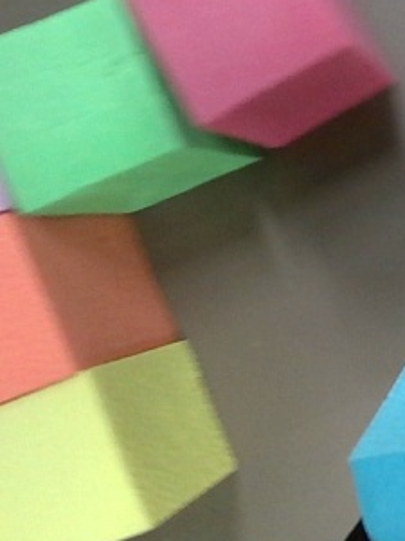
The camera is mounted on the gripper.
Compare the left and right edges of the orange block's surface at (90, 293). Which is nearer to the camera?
the left edge
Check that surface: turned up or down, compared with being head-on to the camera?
up
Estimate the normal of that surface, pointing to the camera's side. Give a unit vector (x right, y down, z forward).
(0.80, -0.35, -0.50)
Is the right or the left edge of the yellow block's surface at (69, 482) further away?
the left edge
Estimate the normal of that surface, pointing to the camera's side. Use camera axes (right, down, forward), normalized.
(-0.45, 0.03, -0.89)
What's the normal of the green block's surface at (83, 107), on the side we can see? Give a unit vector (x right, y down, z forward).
(-0.45, 0.08, -0.89)
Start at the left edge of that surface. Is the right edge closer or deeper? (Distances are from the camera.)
closer
